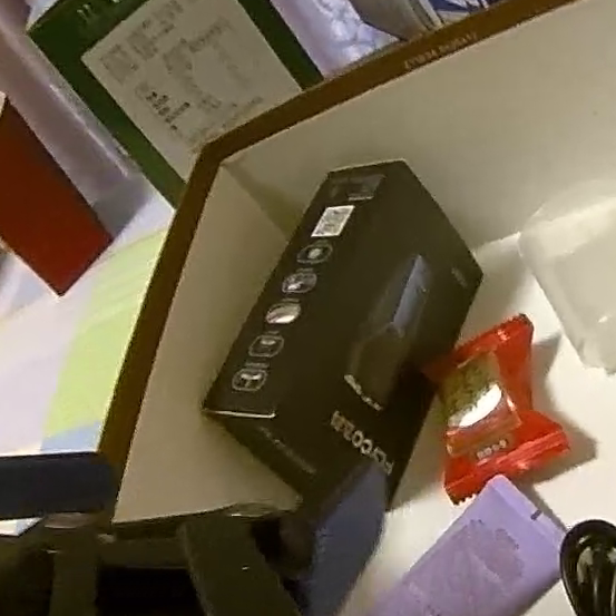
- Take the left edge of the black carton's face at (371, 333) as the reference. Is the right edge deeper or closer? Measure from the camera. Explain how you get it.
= Normal (right, down, forward): x=0.69, y=-0.01, z=-0.72
Result: Deeper.
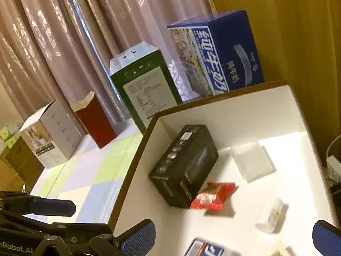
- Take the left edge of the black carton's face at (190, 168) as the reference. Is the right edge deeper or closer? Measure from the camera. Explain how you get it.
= Normal (right, down, forward): x=0.74, y=-0.01, z=-0.68
Result: Deeper.
